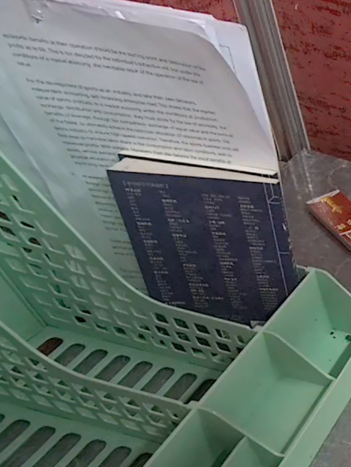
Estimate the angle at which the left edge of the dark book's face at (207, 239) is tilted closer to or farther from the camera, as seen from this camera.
Farther by 27 degrees.
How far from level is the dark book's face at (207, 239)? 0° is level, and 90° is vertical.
78 degrees.
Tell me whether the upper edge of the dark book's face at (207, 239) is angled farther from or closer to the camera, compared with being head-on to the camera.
Closer.
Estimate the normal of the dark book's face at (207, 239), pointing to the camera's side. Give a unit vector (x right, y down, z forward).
[-0.43, 0.48, -0.77]
